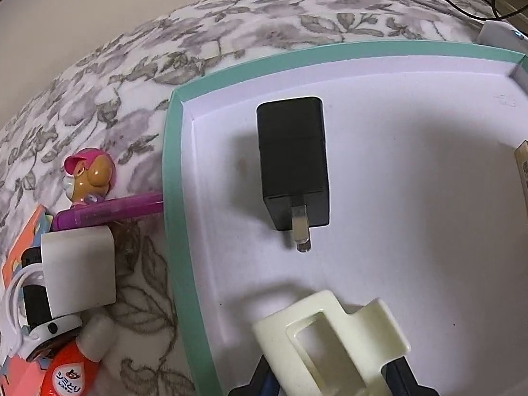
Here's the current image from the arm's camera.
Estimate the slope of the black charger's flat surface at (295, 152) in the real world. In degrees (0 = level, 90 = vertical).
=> 7°
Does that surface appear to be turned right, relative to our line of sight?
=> no
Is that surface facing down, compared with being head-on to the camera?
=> no
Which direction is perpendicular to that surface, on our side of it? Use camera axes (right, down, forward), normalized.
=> x=-0.23, y=-0.40, z=-0.89
